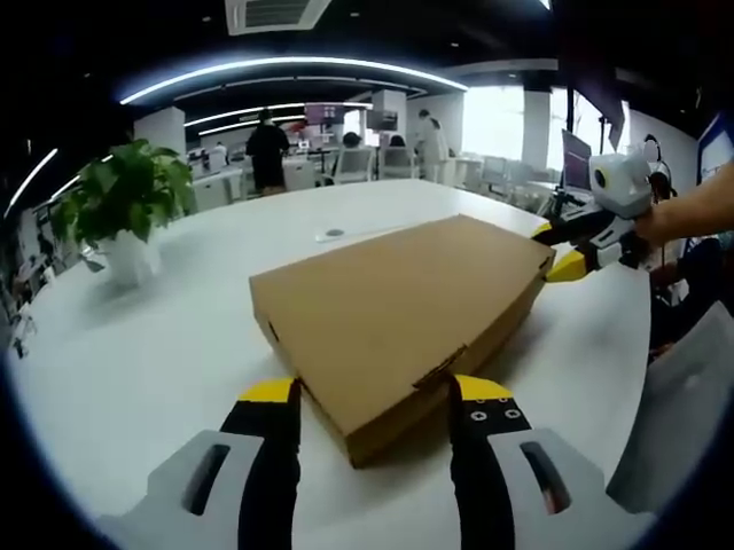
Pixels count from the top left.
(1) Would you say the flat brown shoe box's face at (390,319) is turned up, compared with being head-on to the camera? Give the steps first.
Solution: Normal (right, down, forward): x=0.00, y=-0.83, z=-0.55
Result: Yep
